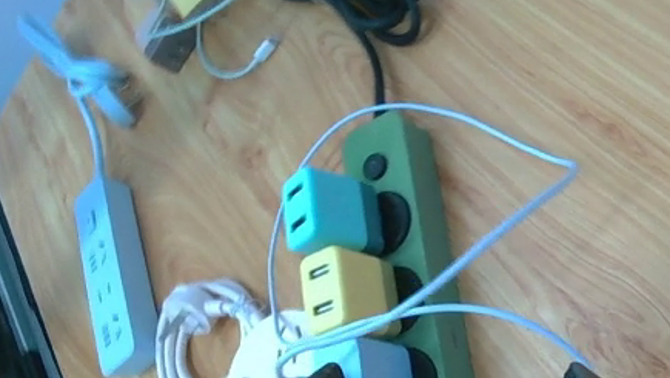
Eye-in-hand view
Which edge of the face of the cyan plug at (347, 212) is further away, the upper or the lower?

The upper edge

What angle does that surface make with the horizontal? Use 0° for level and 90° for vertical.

78°

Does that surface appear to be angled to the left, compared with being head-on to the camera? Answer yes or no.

No

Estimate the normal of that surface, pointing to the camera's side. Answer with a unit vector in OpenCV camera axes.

[0.59, -0.42, -0.69]

